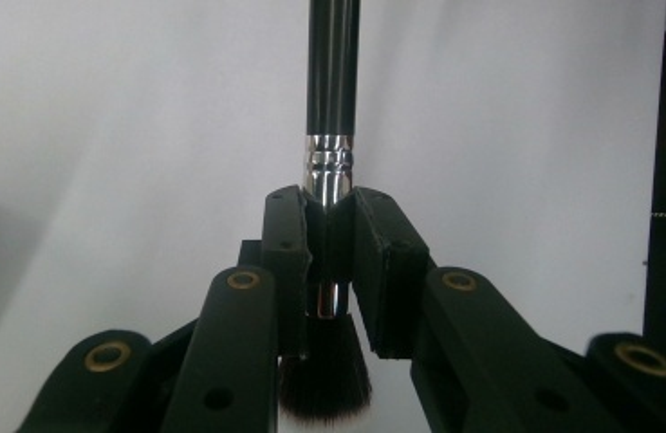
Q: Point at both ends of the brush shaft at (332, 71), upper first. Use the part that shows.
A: (335, 0) and (329, 135)
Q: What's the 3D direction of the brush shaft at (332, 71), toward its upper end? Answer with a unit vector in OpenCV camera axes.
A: (0.05, -0.98, -0.19)
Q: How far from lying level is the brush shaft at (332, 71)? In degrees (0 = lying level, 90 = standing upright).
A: 25 degrees
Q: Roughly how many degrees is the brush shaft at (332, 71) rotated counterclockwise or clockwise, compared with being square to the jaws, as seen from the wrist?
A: CW by 1 degree
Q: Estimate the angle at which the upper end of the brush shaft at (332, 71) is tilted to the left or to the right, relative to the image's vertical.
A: right by 2 degrees
